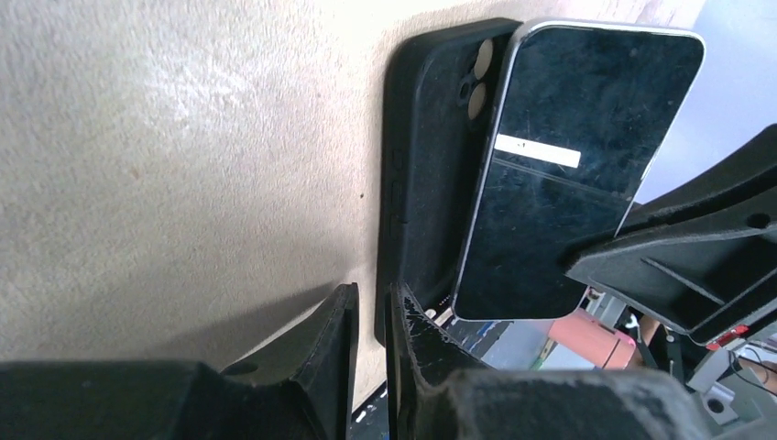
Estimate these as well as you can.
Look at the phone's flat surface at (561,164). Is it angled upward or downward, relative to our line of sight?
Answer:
down
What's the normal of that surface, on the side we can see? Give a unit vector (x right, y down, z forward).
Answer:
x=0.01, y=0.57, z=-0.82
